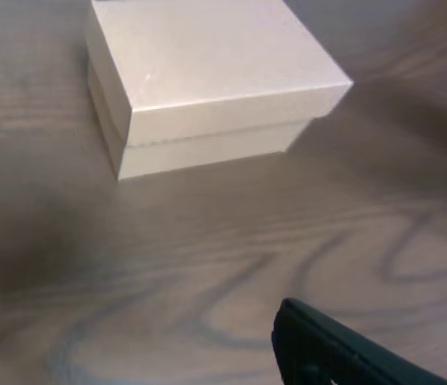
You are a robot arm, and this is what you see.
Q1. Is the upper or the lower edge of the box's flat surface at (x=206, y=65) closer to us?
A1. the lower edge

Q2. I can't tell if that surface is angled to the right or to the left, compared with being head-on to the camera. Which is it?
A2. to the right

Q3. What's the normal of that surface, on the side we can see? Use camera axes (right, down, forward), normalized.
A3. [0.37, -0.48, -0.79]

